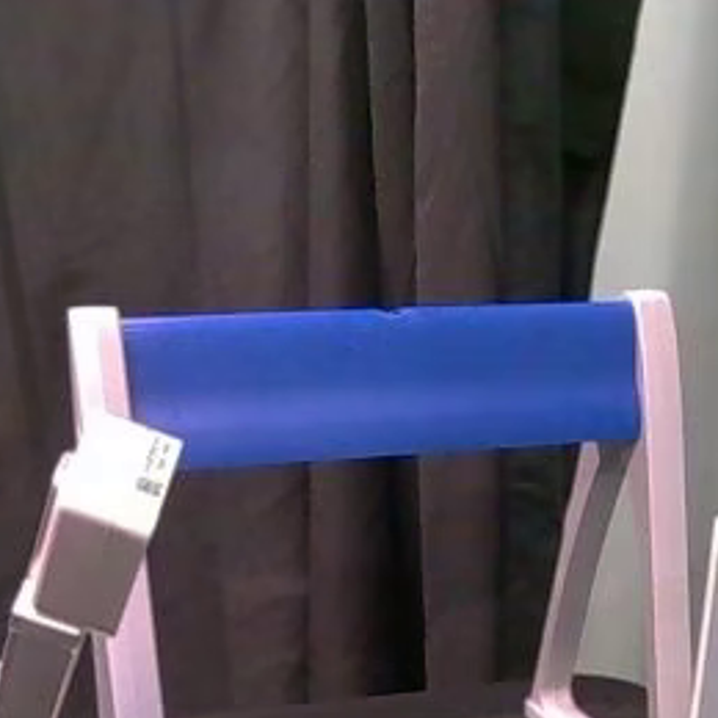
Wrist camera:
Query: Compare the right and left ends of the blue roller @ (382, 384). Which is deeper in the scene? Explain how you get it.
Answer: Ends: right (641, 371); left (129, 398)
Axis, left to right (right, down, forward): [0.95, -0.04, 0.31]
Result: Right
